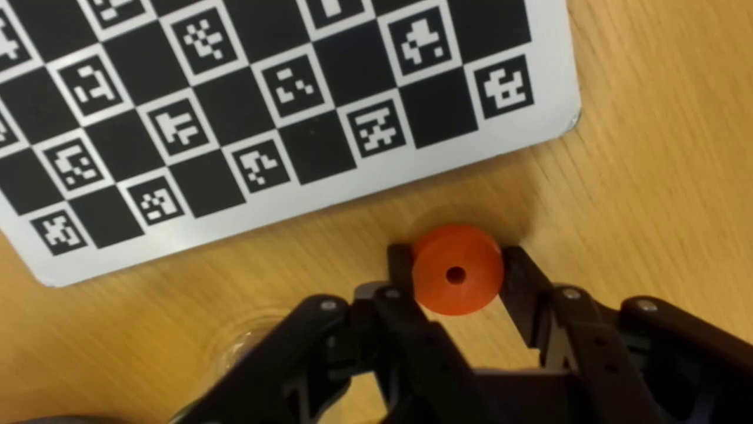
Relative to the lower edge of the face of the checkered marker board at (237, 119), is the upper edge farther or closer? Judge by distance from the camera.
Closer.

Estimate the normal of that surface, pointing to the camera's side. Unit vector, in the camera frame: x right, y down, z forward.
[-0.05, 0.38, -0.92]

